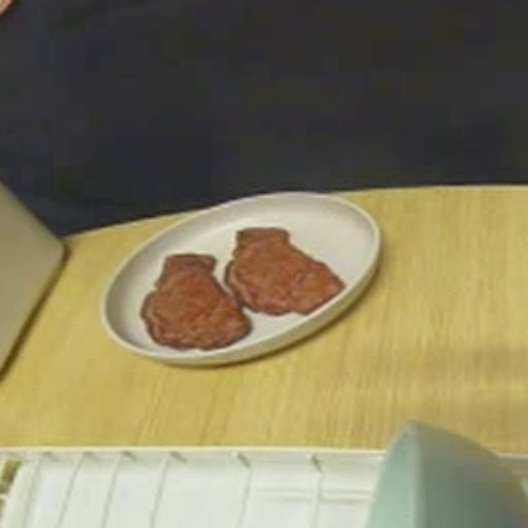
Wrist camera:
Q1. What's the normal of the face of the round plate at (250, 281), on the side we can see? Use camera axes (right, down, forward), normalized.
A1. (-0.32, -0.67, -0.68)

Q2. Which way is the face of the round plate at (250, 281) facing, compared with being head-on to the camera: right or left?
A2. Left

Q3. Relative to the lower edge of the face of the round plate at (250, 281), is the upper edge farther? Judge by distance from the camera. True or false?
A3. True

